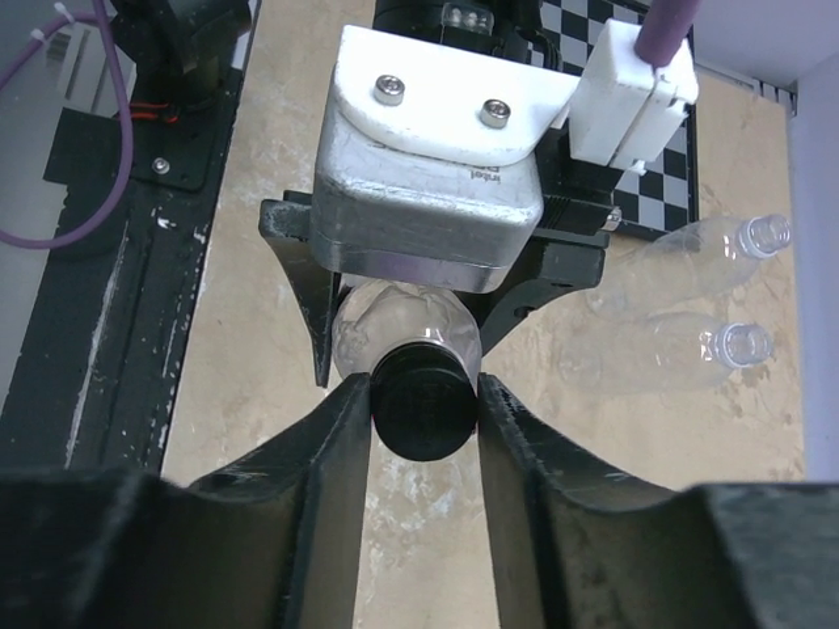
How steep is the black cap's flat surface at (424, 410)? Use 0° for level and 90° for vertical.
30 degrees.
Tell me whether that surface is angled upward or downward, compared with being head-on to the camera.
Downward.
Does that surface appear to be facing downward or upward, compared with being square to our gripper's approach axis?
Upward.
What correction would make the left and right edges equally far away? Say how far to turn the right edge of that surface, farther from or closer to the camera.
Turn it 5 degrees closer to the camera.
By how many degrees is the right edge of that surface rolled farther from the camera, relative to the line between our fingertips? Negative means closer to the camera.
5
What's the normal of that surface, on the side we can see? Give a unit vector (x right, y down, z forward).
(0.07, 0.27, -0.96)
